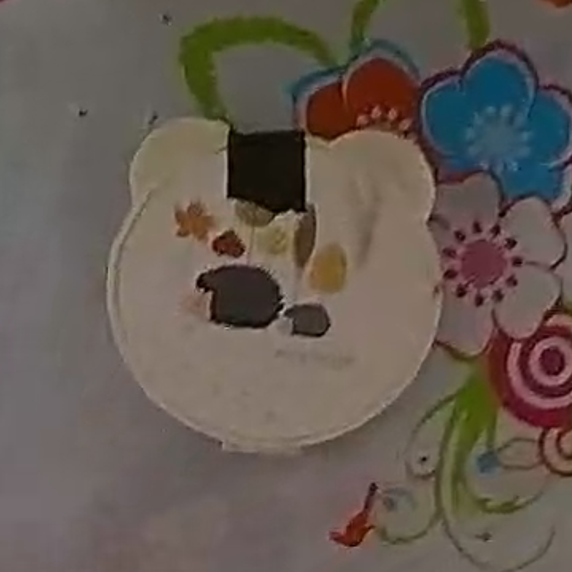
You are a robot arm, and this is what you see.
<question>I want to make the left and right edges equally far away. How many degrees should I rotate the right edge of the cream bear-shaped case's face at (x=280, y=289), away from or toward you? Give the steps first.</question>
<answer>Normal (right, down, forward): (0.03, 0.04, -1.00)
Result: turn it 1° toward me</answer>
